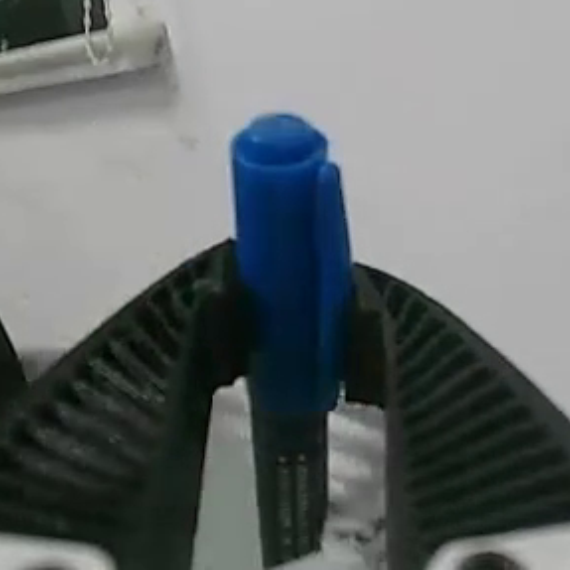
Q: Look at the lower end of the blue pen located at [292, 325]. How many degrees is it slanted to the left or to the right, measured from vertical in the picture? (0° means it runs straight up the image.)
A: 0 degrees
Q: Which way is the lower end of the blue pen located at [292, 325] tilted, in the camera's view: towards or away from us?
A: Away
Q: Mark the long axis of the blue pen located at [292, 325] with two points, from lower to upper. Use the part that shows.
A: [293, 563] and [291, 115]
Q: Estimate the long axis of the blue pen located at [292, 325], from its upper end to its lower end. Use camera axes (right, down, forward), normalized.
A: (0.01, 0.86, 0.50)
